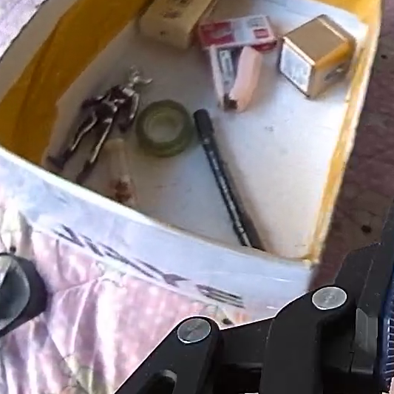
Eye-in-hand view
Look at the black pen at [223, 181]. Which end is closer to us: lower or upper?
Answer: The lower end.
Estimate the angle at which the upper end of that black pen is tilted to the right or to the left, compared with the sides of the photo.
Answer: 22 degrees to the left.
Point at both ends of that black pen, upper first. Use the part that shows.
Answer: [197, 110] and [253, 251]
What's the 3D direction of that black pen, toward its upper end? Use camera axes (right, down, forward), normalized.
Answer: (-0.31, -0.85, 0.43)
